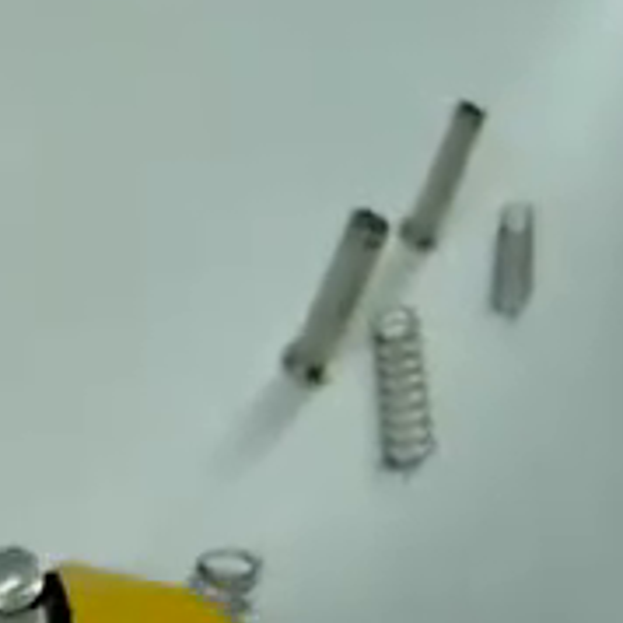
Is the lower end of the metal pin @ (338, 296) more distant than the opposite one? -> yep
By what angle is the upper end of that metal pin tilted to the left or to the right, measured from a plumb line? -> 0 degrees
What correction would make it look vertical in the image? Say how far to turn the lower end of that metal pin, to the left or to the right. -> turn it 25 degrees right
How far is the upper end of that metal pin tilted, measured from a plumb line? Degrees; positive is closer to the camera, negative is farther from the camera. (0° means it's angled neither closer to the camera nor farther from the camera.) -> -1
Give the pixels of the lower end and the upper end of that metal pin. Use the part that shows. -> (298, 379) and (375, 212)
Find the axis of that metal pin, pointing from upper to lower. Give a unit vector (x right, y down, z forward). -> x=-0.30, y=0.66, z=0.69
